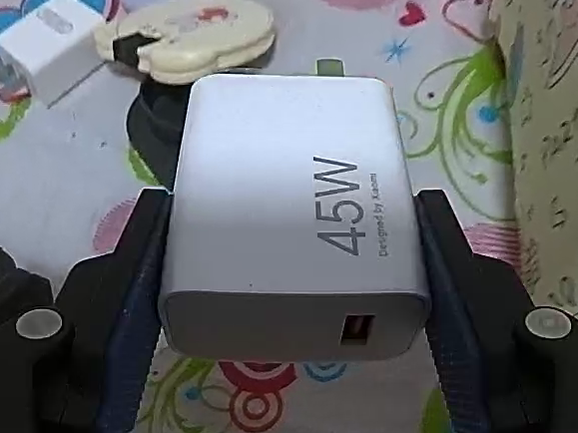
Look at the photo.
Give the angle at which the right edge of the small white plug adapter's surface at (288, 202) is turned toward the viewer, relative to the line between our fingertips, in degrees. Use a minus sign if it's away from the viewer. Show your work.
Normal (right, down, forward): x=0.01, y=-0.59, z=-0.81
Line between the fingertips: x=1.00, y=0.00, z=0.00
Result: -1
